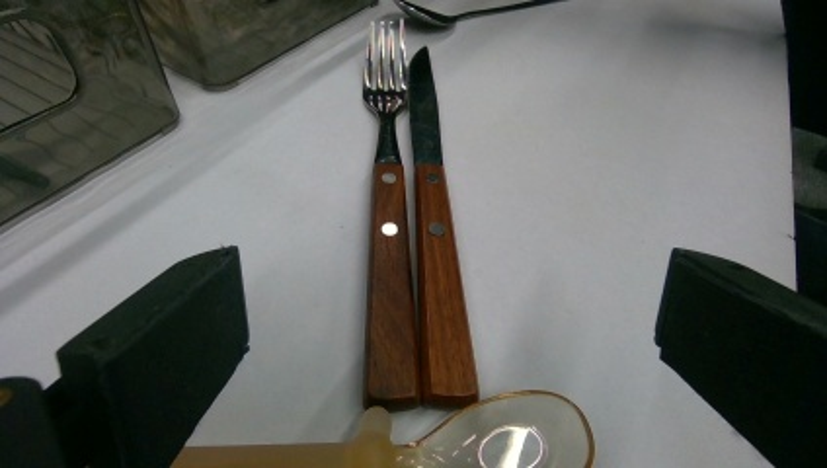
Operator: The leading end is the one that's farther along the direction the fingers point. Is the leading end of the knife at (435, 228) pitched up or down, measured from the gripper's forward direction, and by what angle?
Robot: up by 31 deg
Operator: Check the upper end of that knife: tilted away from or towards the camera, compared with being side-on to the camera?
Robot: away
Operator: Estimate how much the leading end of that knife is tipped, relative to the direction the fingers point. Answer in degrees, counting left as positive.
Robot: 2
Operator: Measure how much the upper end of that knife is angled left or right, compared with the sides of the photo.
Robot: left by 5 deg
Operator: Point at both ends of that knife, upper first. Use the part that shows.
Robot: (418, 48) and (452, 407)
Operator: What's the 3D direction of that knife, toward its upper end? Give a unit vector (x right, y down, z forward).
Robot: [-0.04, -0.75, 0.66]
